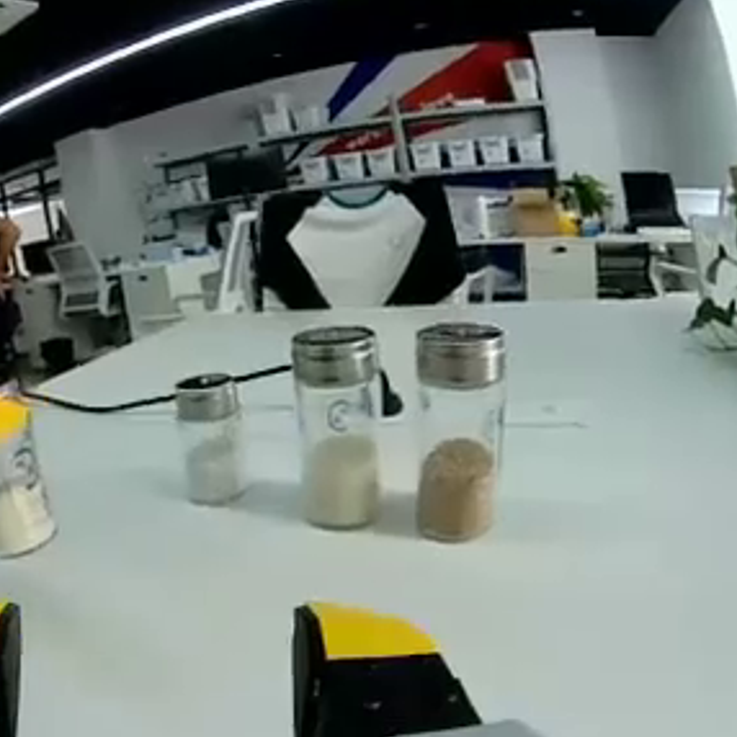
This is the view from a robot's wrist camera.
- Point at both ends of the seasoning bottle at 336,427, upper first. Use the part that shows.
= 332,327 and 337,528
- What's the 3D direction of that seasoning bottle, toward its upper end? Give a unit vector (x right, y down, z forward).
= [-0.03, -0.97, -0.26]
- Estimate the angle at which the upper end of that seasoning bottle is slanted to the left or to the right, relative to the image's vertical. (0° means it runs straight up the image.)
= 1 degree left
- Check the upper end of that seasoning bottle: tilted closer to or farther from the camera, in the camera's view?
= Closer
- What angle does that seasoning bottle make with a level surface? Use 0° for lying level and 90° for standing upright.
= 88 degrees
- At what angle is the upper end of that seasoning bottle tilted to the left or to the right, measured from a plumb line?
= 2 degrees right
